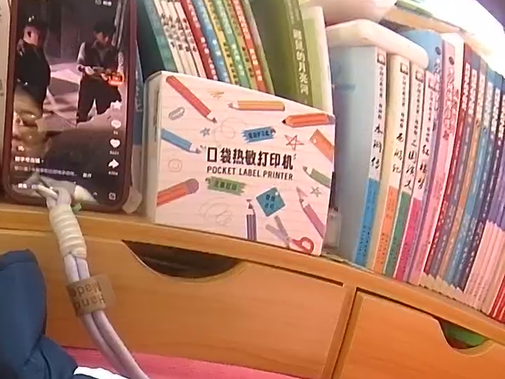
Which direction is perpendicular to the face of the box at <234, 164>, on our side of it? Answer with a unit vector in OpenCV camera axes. (0.36, 0.07, -0.93)
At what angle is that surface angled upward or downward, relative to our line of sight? down by 1 degree
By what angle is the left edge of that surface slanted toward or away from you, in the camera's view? toward by 19 degrees
